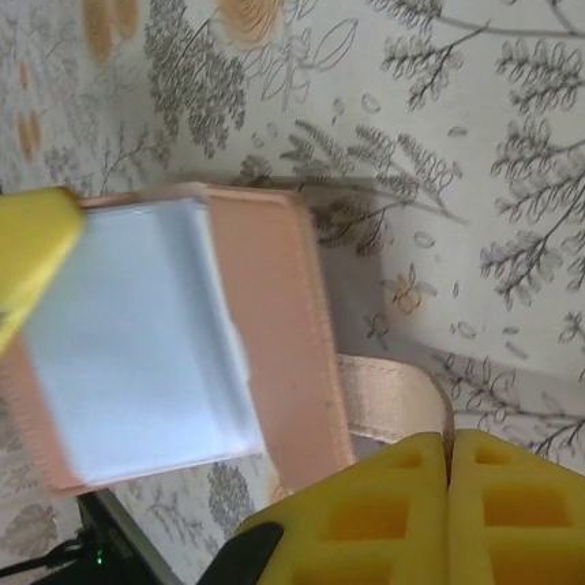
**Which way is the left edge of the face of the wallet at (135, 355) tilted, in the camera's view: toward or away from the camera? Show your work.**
Normal (right, down, forward): x=-0.15, y=0.29, z=-0.95
Result: Away from the camera.

